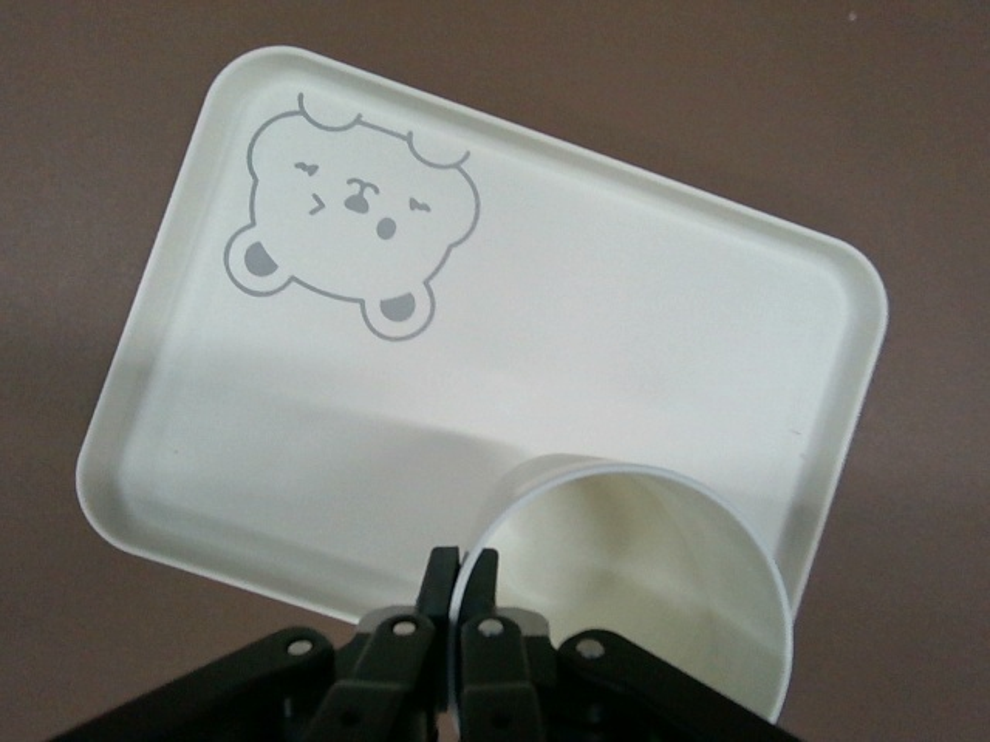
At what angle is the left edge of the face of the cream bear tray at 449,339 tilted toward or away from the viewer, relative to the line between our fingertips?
toward by 3°

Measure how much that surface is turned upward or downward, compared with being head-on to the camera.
up by 5°

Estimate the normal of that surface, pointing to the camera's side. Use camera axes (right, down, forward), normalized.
[0.04, -0.03, -1.00]

